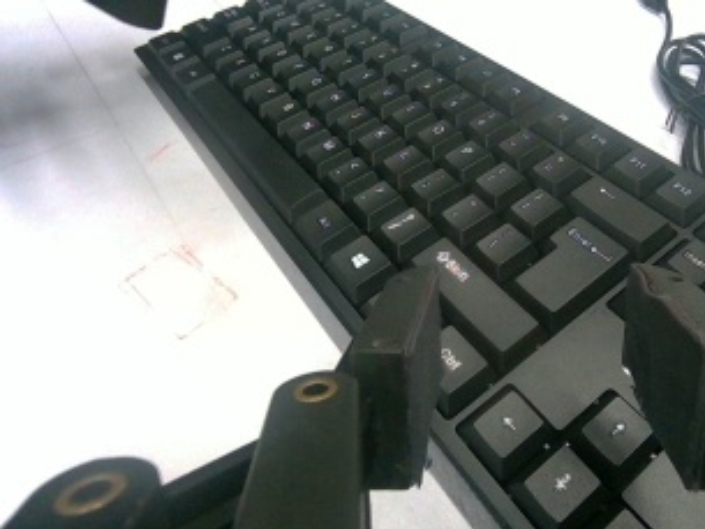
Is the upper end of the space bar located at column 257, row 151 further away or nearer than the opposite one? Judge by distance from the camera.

Further away

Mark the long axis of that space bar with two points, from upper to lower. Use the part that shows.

column 197, row 83 and column 309, row 211

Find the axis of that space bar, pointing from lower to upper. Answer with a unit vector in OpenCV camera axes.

[-0.47, -0.56, 0.68]

